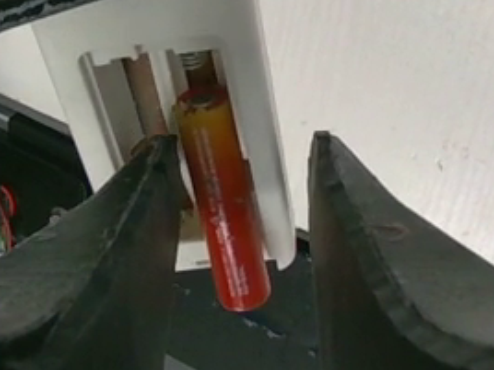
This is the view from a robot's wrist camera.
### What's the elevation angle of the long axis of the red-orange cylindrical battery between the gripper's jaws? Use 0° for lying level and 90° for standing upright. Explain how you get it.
Ends: lower x=250, y=309; upper x=198, y=88
Axis, upper to lower (right, down, forward): [0.16, 0.76, 0.63]
Up: [-0.43, 0.53, -0.73]
Result: 8°

